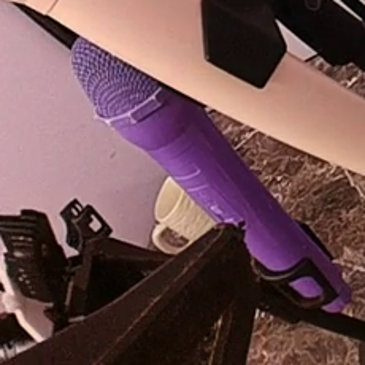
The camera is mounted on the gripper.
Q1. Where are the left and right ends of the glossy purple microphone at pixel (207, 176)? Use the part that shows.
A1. (77, 39) and (354, 295)

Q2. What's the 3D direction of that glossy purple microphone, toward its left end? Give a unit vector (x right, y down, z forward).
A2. x=-0.62, y=-0.54, z=-0.57

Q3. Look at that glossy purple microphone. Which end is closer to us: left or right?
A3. the left end

